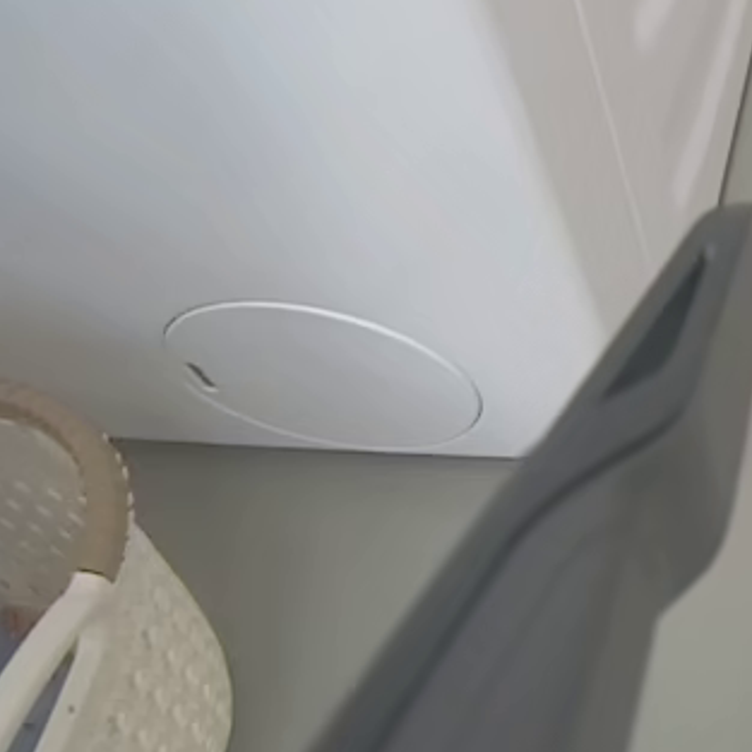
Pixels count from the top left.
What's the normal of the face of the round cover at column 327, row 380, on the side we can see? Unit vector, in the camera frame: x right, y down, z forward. x=-0.28, y=0.85, z=-0.45
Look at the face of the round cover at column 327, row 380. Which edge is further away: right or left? Left.
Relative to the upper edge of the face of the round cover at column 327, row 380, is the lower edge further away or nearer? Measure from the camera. Further away.
